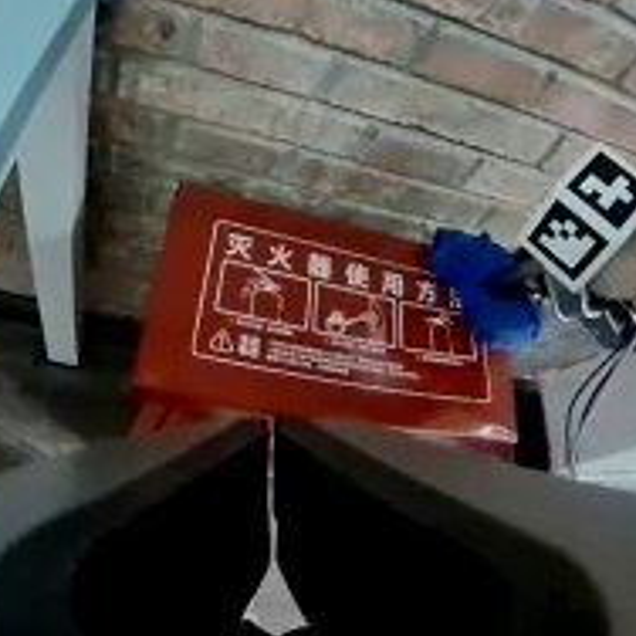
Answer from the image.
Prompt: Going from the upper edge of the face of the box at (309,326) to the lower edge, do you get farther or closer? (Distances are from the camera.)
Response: closer

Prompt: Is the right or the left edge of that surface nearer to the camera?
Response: left

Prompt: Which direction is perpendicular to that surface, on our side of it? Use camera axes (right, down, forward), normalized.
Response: (0.37, -0.30, -0.88)

